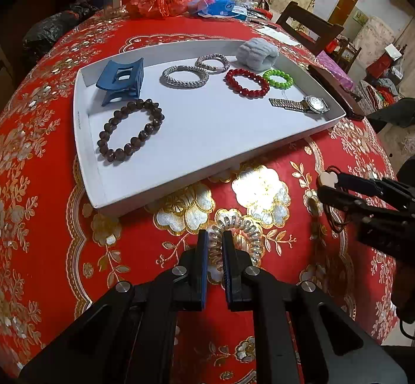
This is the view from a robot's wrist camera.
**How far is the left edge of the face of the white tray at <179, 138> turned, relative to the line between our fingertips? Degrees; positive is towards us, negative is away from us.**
10

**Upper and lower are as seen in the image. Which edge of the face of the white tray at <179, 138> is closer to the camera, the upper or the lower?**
the lower edge

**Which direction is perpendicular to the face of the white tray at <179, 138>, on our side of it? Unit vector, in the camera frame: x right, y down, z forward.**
[0.16, -0.37, -0.92]

